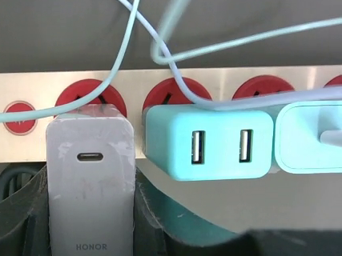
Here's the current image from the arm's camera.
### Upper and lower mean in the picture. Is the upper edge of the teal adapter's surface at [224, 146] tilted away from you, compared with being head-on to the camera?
Nope.

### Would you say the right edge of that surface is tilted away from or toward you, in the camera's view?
Away from me.

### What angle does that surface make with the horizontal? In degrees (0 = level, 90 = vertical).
6 degrees.

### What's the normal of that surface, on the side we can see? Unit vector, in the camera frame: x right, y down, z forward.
(0.23, 0.14, -0.96)

